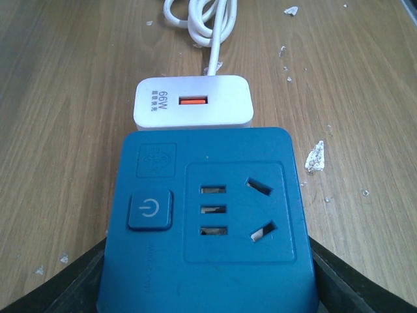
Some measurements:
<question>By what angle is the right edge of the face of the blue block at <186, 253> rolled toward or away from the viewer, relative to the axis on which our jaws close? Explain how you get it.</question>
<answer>Normal (right, down, forward): [-0.04, -0.41, -0.91]
Line between the fingertips: [1.00, -0.01, 0.00]
Result: 2 degrees toward</answer>
